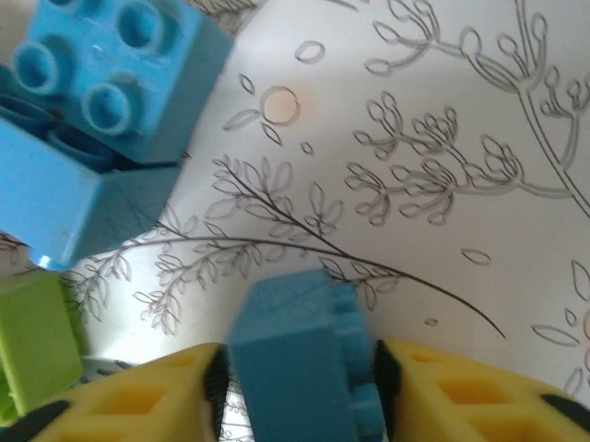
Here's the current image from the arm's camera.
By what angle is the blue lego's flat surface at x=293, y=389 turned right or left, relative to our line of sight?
4 degrees left
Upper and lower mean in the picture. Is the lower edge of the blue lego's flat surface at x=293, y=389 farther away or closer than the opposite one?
farther away
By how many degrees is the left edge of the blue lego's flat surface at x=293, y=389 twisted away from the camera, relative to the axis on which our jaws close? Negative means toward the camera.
3
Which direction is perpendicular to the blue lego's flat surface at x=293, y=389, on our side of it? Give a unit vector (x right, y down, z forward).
[-0.06, 0.18, -0.98]
